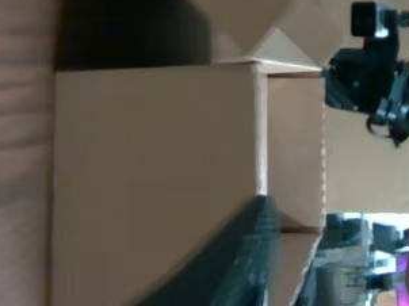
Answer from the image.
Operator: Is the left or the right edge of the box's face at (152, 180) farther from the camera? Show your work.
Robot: Normal (right, down, forward): (-0.40, 0.20, -0.90)
Result: the left edge
